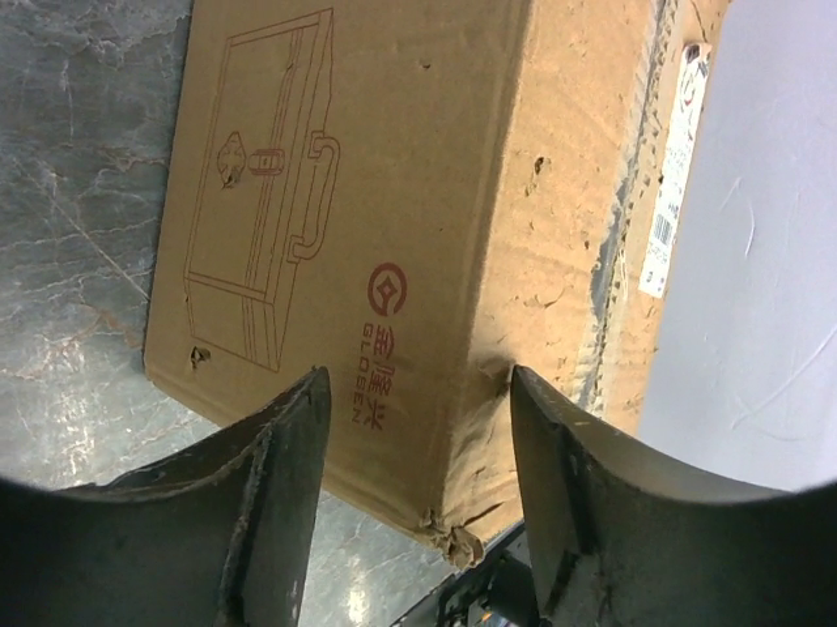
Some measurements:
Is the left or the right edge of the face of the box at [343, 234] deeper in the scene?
The left edge
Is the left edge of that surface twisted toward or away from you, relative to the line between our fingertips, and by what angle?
38° away from me
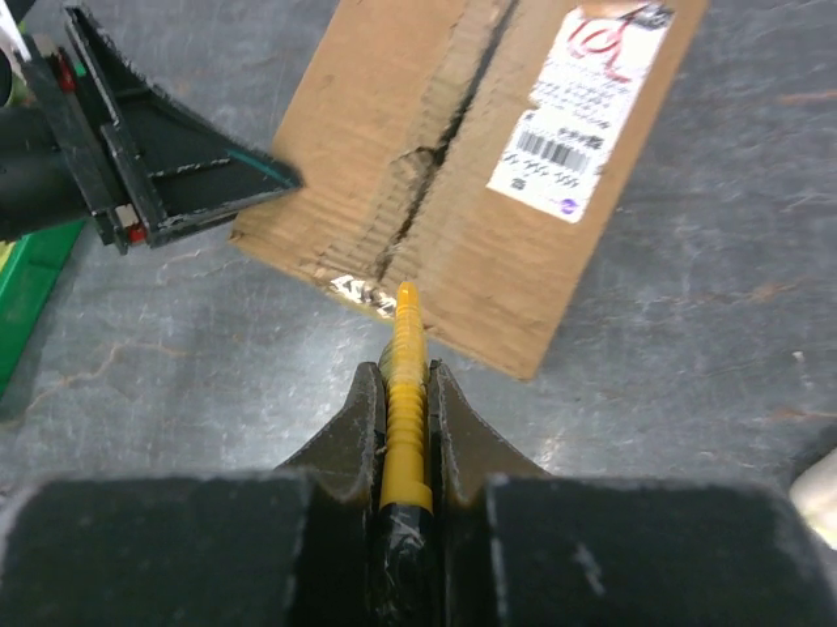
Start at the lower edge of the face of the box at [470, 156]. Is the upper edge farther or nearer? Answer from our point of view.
Farther
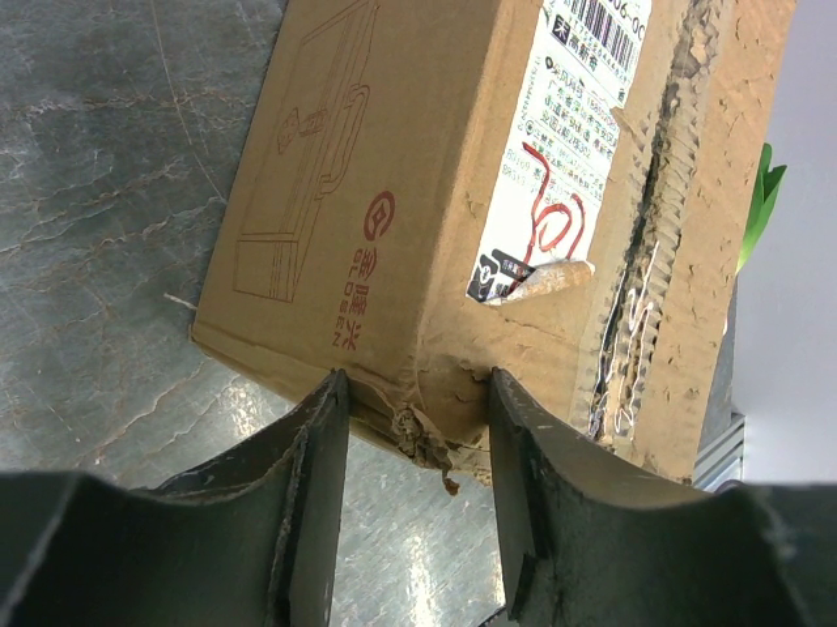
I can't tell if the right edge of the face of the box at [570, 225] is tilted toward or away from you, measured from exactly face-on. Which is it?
Away from me
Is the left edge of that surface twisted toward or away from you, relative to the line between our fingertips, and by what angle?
39° toward me
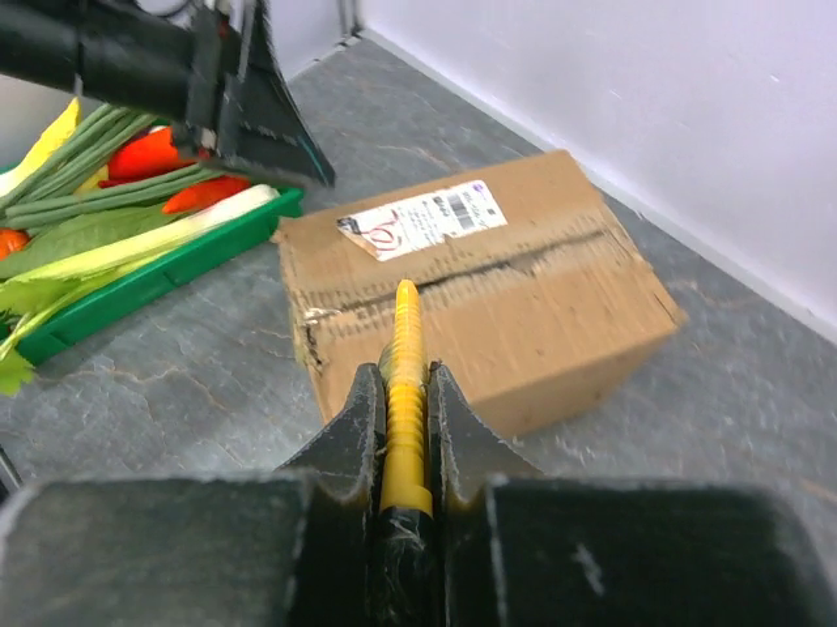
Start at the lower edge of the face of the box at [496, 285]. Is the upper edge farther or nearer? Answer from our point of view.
Farther
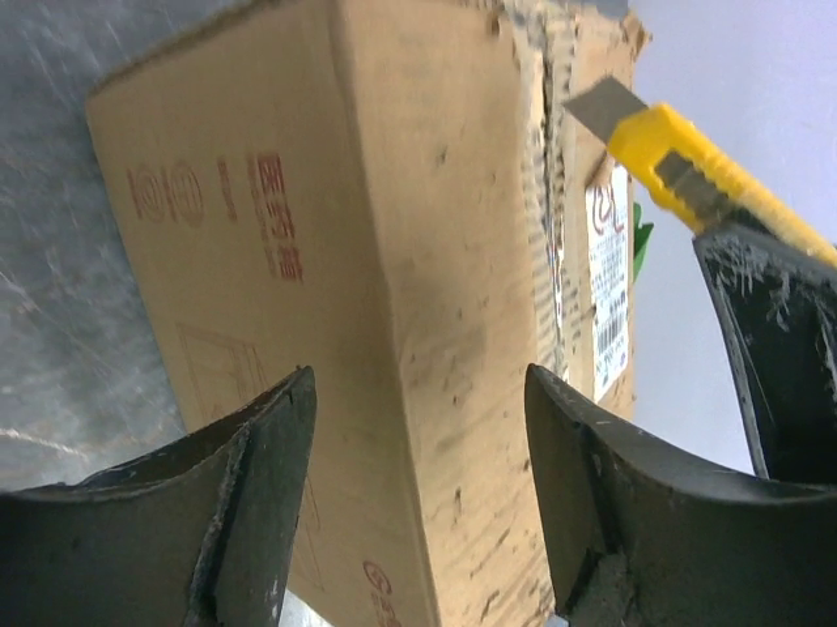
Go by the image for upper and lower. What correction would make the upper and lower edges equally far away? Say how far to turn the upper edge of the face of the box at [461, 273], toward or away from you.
Turn it 7° away from me
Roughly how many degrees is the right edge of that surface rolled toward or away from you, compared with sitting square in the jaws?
50° away from me
